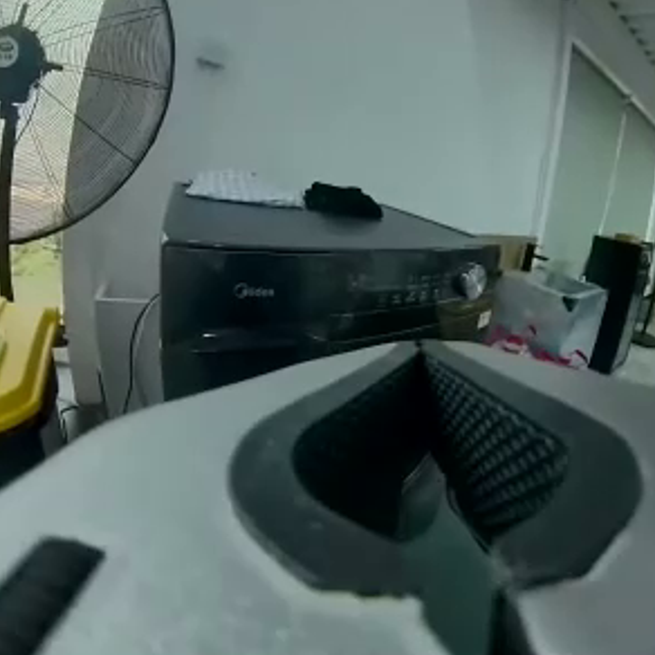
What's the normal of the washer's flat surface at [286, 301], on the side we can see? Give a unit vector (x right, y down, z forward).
(0.40, 0.47, -0.79)
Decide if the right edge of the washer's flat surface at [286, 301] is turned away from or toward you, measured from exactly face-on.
away from me
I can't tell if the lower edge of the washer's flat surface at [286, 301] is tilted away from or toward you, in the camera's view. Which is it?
away from me
